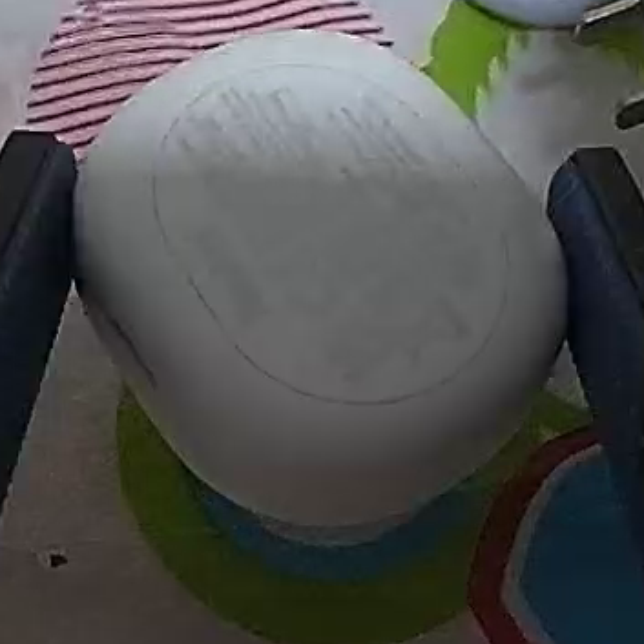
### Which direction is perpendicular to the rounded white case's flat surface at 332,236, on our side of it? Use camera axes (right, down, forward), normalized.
[0.04, -0.34, -0.94]

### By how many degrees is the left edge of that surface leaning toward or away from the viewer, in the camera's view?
toward the viewer by 3°

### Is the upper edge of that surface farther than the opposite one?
yes

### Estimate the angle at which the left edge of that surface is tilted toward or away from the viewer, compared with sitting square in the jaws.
toward the viewer by 1°

